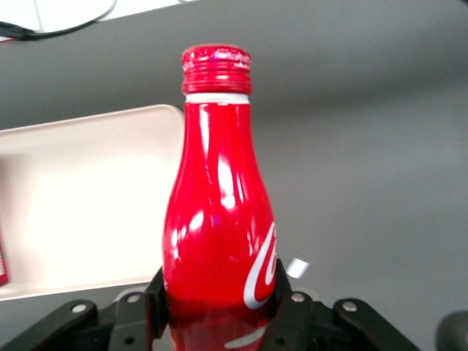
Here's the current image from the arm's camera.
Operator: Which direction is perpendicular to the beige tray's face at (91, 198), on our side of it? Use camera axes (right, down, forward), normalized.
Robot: x=-0.06, y=0.01, z=-1.00
